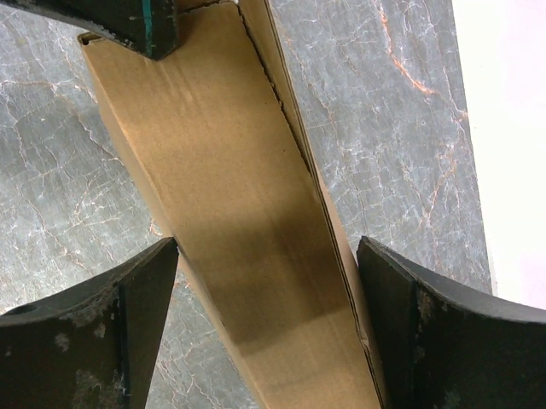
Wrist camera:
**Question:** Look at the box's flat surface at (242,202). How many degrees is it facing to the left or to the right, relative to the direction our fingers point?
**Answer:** to the right by 9°

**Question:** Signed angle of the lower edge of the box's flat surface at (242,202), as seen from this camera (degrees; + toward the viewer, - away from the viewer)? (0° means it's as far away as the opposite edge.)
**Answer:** -7

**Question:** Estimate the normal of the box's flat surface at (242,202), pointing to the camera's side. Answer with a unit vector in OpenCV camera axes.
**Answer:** (0.13, 0.13, -0.98)

